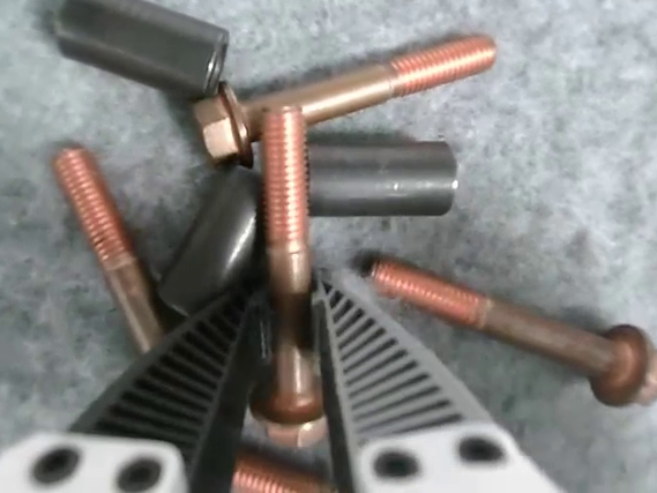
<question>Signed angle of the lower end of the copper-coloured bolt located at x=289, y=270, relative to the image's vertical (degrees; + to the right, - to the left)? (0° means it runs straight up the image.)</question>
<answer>2</answer>
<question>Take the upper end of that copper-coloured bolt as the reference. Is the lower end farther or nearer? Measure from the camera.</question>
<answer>Farther</answer>
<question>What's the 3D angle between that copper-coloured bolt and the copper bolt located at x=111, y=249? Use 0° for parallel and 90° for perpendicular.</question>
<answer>29 degrees</answer>
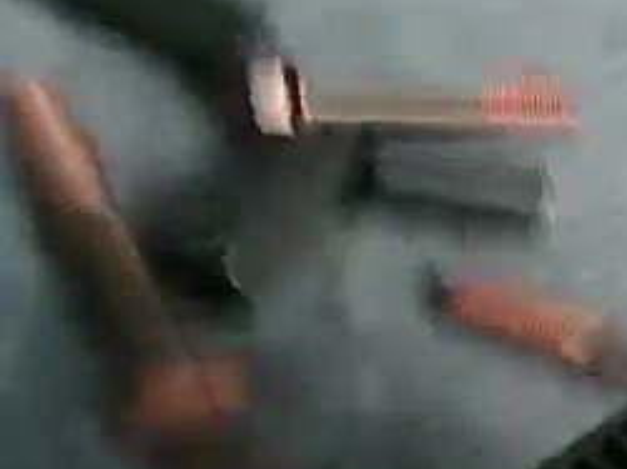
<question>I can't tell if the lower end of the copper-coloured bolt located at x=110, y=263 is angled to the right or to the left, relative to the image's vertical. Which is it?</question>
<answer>Right</answer>
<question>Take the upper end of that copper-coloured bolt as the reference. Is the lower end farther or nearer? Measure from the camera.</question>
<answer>Nearer</answer>
